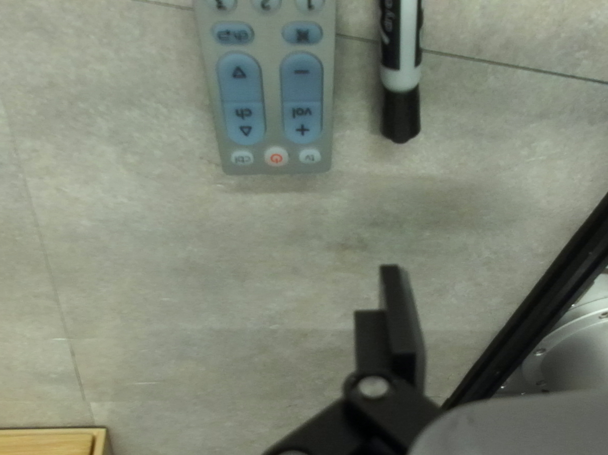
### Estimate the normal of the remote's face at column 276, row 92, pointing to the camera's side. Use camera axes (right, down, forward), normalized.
(0.04, 0.75, -0.66)

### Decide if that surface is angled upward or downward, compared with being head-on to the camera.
Downward

